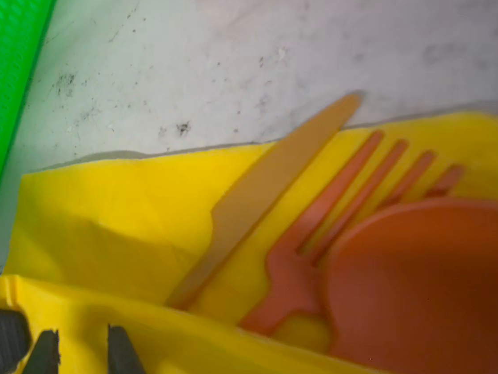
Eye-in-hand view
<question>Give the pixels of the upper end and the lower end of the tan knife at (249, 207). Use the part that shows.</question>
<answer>(345, 86) and (169, 307)</answer>
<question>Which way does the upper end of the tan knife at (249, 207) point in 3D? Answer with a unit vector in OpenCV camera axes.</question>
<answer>x=0.59, y=-0.80, z=0.06</answer>
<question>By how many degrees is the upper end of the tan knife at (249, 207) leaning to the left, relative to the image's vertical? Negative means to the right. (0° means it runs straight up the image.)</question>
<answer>-39</answer>
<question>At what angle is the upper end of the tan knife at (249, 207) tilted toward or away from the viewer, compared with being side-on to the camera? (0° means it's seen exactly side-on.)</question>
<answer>away by 1°</answer>
